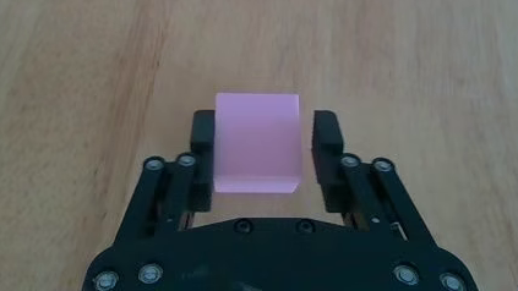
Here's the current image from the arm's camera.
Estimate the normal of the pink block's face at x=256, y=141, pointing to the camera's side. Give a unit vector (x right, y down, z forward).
[0.07, -0.29, -0.95]
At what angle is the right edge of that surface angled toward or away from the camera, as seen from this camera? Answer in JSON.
{"direction": "away", "degrees": 4}
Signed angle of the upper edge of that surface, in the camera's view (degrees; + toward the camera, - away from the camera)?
-18
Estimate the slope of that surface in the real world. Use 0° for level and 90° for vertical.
3 degrees
